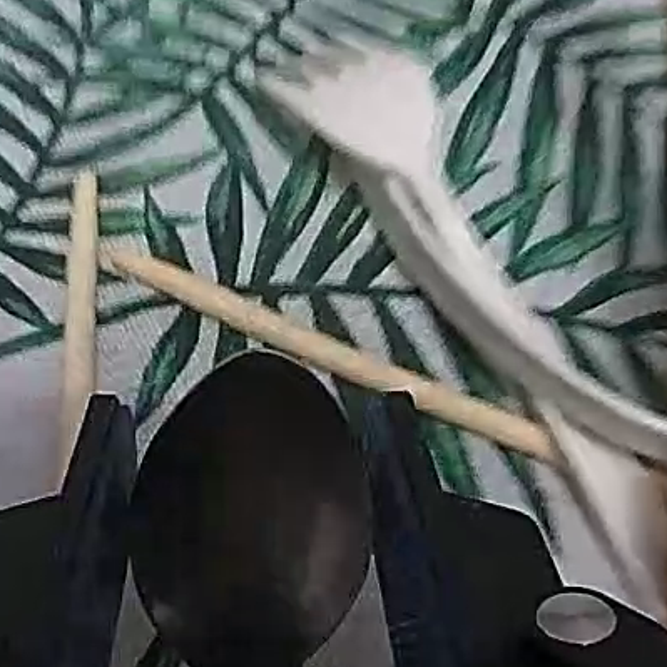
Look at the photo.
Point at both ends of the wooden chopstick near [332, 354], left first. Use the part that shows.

[105, 251] and [561, 452]

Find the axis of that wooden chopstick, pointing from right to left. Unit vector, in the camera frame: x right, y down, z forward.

x=-0.91, y=-0.41, z=0.00

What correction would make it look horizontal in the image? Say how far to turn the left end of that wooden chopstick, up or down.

Turn it 24° down.

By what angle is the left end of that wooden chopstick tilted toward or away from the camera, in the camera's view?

1° toward.

